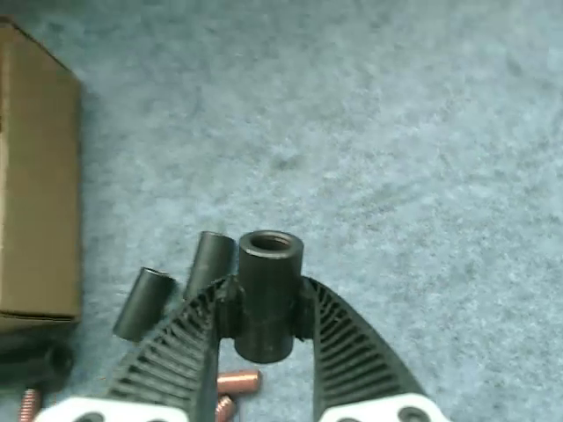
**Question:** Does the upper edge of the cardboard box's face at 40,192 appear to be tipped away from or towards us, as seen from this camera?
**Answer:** Away from us

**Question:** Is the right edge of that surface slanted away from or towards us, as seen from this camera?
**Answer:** Away from us

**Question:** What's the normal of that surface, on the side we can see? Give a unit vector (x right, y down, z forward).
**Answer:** x=0.96, y=-0.21, z=-0.17

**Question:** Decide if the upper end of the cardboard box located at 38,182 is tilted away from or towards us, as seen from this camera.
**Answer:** Away from us

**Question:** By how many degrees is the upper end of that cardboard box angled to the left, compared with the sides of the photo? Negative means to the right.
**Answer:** -1

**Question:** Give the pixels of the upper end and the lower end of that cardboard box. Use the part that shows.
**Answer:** 42,24 and 37,336

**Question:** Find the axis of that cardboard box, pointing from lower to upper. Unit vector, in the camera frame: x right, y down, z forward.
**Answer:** x=-0.16, y=-0.95, z=0.28

